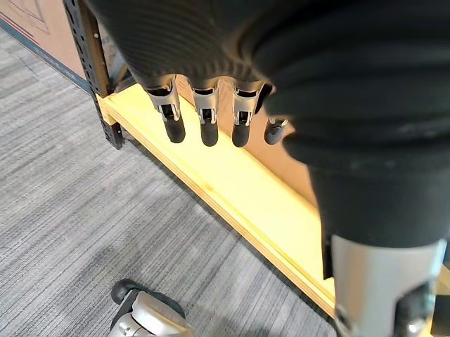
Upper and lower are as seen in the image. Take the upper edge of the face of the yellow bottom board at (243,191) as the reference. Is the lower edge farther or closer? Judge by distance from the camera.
Closer.
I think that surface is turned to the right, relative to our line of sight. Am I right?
Yes.
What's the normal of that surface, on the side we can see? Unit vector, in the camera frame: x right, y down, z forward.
(0.25, -0.41, -0.88)
